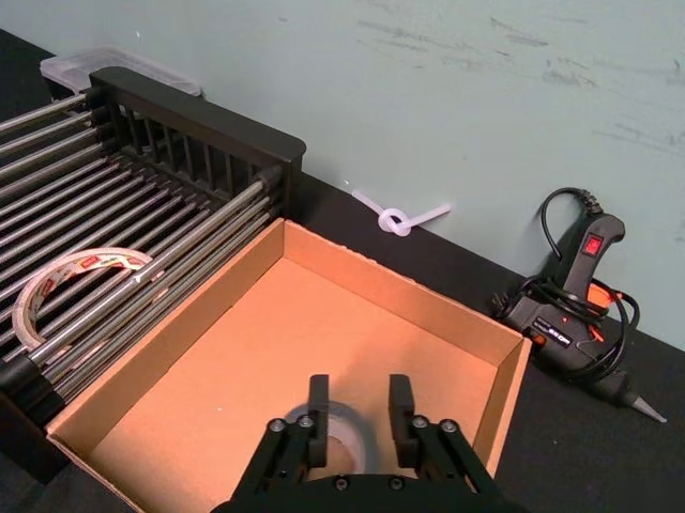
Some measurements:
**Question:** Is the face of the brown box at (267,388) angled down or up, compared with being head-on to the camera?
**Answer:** up

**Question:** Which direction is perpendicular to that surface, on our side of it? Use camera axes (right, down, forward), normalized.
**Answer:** (0.11, -0.70, -0.71)

